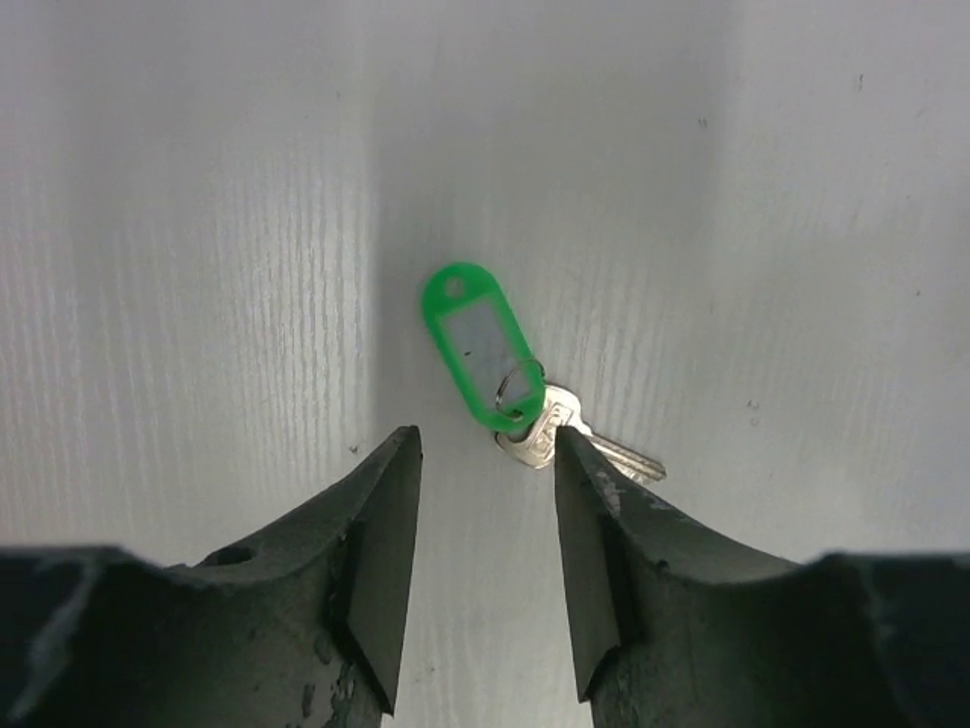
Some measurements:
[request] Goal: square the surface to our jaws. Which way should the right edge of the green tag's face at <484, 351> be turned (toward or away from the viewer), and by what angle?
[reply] turn it 5 deg toward the viewer
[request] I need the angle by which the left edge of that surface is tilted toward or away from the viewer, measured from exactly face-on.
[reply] 4 deg toward the viewer
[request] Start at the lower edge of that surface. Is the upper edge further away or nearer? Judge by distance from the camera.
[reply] nearer
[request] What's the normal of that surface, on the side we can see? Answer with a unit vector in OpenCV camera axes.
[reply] [0.08, 0.22, -0.97]
